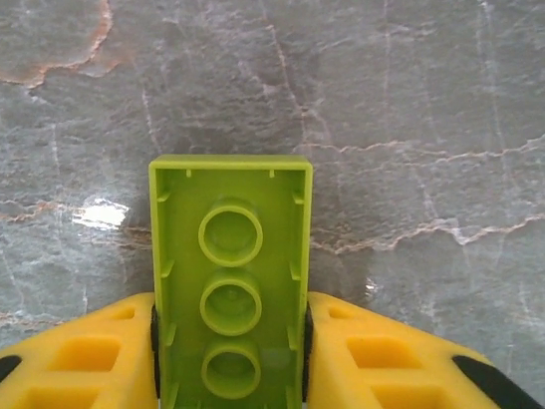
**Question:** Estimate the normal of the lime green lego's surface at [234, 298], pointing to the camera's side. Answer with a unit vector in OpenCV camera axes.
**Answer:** [0.05, 0.24, -0.97]

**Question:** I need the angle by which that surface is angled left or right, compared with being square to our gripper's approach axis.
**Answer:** Left by 2°.

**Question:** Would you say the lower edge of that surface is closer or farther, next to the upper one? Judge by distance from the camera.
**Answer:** Farther.

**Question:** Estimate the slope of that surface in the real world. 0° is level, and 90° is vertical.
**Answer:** 2°.

